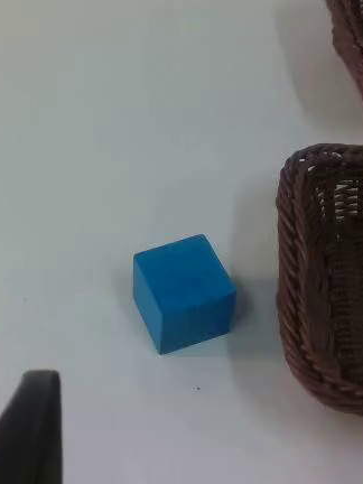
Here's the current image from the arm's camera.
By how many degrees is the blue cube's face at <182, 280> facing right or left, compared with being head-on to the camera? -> 4 degrees right
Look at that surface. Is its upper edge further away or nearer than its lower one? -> further away
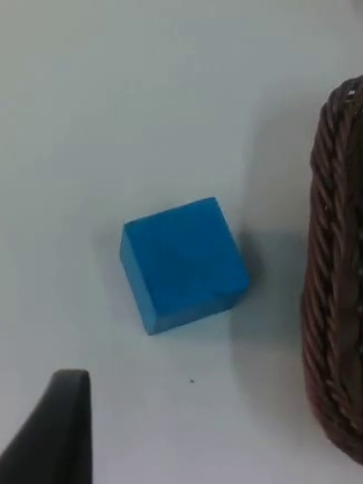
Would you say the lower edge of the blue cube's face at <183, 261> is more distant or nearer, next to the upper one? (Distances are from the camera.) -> nearer
